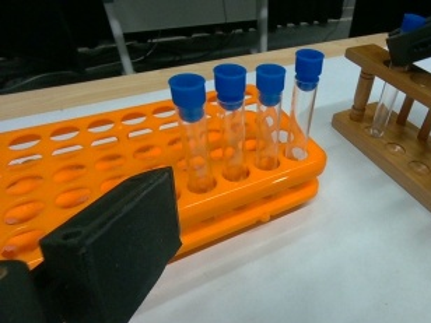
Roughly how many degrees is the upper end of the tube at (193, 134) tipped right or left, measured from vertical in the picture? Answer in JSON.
{"direction": "left", "degrees": 7}

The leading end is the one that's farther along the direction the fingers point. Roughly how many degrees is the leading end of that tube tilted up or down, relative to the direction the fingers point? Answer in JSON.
{"direction": "down", "degrees": 63}

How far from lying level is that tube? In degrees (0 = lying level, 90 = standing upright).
87°

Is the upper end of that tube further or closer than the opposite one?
closer

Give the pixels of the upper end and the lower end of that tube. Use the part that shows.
(186, 73) and (201, 192)

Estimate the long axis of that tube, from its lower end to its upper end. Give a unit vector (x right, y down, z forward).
(-0.05, -0.72, -0.69)

